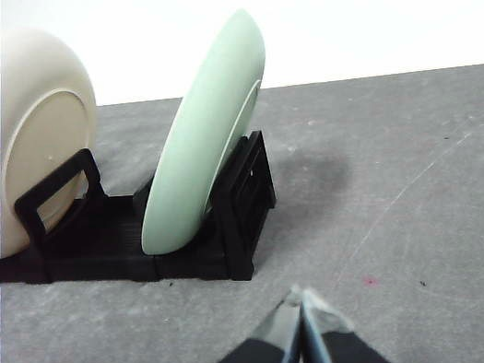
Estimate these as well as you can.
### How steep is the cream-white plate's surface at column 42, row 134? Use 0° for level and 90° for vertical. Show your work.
Normal (right, down, forward): (0.95, 0.31, -0.09)
Up: (-0.21, -0.87, -0.45)
Result: 64°

